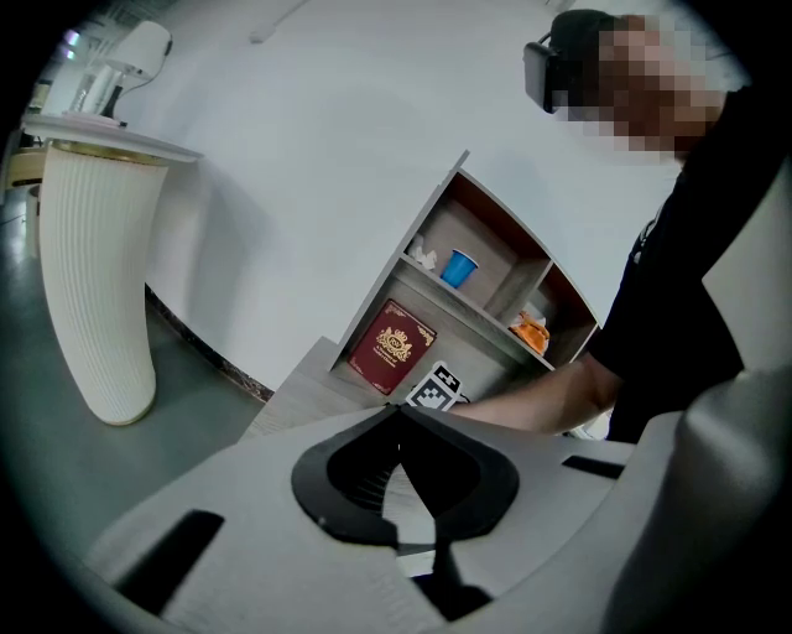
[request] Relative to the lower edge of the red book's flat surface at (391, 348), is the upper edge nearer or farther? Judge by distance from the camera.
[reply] Nearer.
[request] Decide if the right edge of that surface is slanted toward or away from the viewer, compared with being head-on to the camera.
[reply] Toward.
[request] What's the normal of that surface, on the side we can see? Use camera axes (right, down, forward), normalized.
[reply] (-0.31, 0.10, -0.94)
